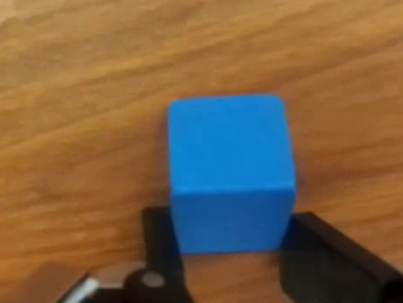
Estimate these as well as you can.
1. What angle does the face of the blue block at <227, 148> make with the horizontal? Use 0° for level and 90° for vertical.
44°
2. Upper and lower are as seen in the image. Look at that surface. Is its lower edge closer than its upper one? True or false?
True
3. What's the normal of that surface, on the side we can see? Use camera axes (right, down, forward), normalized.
x=-0.04, y=-0.61, z=-0.79
